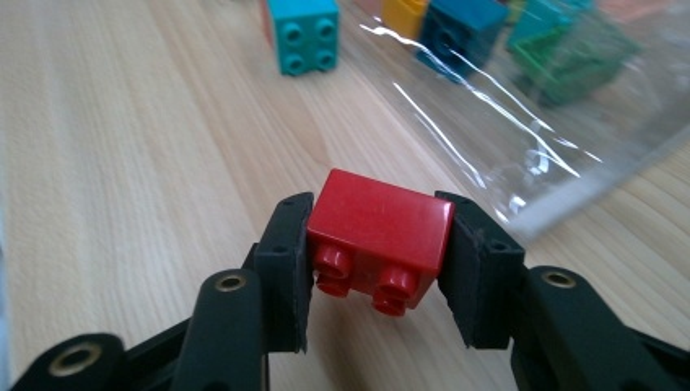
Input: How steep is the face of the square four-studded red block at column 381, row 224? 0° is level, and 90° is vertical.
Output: 5°.
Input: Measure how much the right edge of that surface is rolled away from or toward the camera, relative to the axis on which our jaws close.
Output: 1° toward the camera.
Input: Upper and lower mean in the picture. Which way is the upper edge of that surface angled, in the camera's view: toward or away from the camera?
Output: Away from the camera.
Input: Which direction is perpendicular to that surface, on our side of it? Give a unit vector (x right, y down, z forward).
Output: (0.00, -0.48, -0.88)
